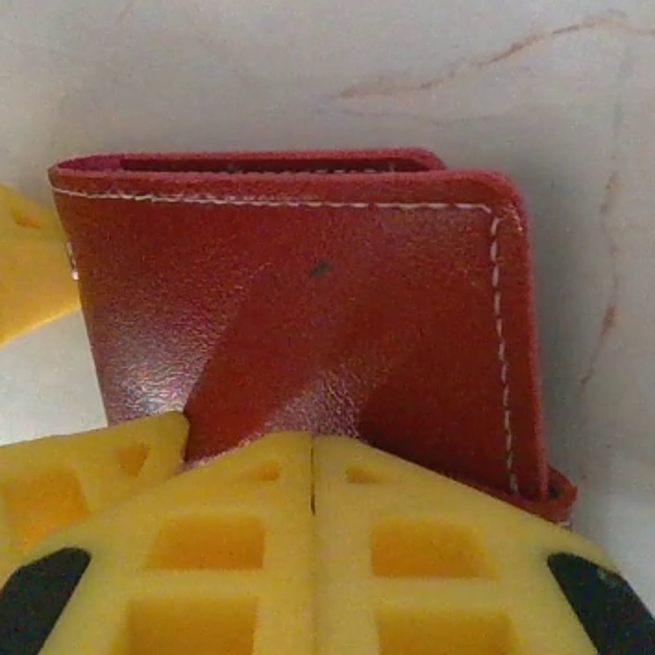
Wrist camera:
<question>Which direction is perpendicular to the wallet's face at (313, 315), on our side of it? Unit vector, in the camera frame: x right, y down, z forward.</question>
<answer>[-0.54, 0.41, -0.74]</answer>
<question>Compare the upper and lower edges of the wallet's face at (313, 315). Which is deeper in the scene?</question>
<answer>the lower edge</answer>
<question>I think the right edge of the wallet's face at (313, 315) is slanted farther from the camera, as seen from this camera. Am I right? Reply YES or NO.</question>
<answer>NO</answer>
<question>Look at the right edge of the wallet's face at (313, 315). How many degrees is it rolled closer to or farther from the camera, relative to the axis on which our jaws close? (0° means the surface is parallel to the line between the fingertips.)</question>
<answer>closer to the camera by 34°</answer>
